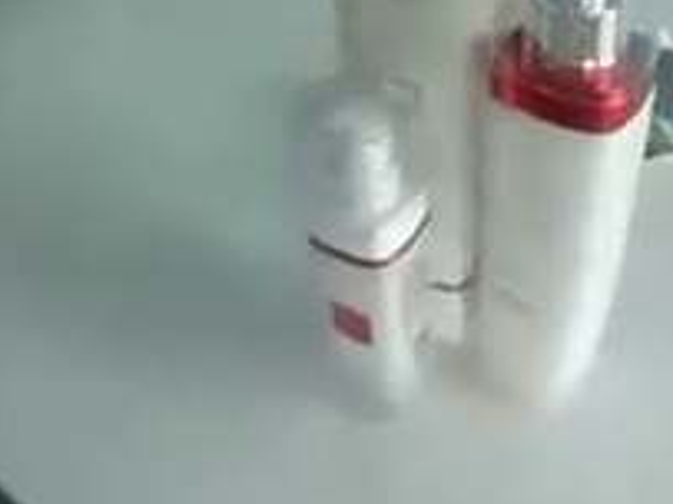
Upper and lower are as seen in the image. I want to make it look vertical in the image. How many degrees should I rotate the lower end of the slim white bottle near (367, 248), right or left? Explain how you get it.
Ends: lower (382, 413); upper (349, 83)
Result: Turn it 6 degrees left

